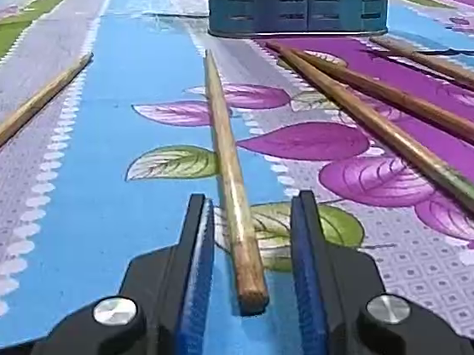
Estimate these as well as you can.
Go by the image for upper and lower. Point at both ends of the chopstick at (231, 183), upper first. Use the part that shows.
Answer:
(208, 51) and (257, 314)
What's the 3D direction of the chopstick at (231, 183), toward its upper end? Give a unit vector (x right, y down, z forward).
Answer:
[-0.09, -0.44, 0.89]
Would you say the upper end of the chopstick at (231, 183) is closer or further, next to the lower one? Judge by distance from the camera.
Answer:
Further.
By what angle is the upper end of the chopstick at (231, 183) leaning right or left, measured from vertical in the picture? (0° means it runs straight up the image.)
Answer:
Left by 11°.
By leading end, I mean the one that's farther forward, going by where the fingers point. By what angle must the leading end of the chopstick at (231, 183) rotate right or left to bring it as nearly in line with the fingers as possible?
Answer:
Turn it right by 6°.
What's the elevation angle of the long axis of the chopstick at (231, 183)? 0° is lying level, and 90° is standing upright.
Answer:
1°.
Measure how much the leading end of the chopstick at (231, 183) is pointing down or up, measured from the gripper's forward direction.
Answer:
Up by 1°.
